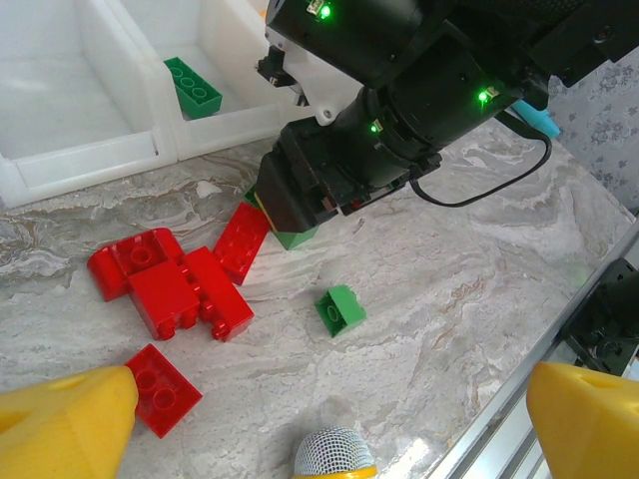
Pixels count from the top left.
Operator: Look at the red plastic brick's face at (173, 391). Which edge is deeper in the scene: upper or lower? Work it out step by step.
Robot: Normal (right, down, forward): [0.25, -0.53, -0.81]
Result: the upper edge
